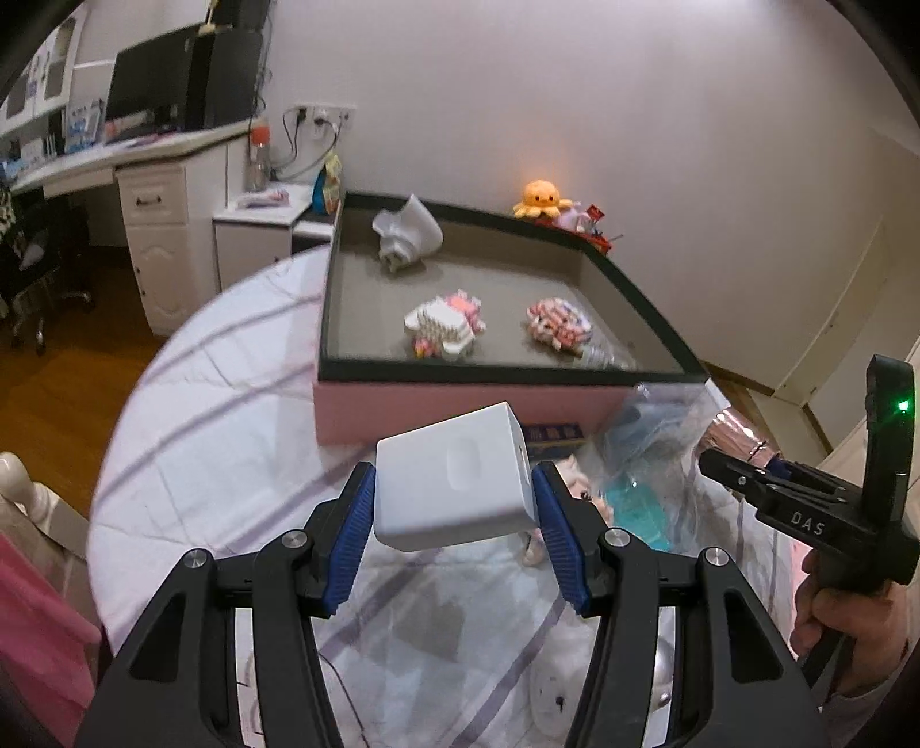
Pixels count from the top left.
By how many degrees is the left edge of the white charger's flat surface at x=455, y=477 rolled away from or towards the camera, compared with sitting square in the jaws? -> Away by 23°
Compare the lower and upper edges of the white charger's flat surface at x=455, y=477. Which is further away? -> Upper
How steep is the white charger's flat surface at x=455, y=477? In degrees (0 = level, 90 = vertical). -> 38°
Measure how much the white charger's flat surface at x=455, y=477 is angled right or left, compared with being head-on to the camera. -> Left by 23°
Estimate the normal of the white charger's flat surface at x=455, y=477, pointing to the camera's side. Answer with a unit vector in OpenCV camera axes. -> x=-0.36, y=-0.59, z=-0.73
